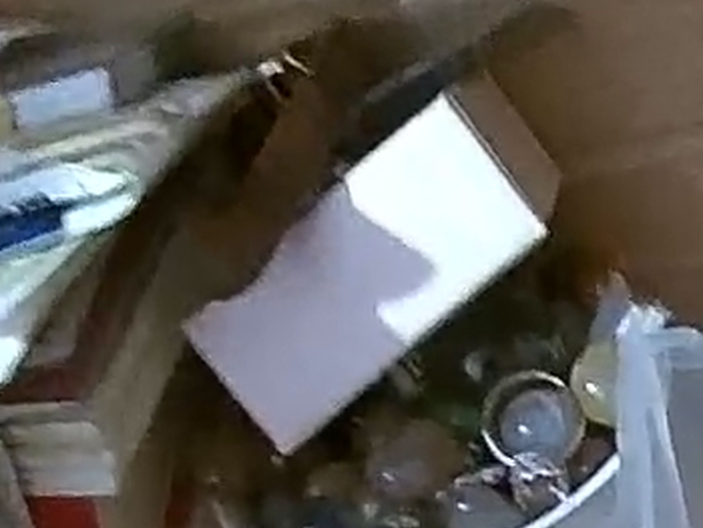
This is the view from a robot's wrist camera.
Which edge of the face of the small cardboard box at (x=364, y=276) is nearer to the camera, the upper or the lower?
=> upper
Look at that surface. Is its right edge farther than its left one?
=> no
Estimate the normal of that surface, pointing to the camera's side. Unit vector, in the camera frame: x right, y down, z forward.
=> x=-0.16, y=0.26, z=-0.95
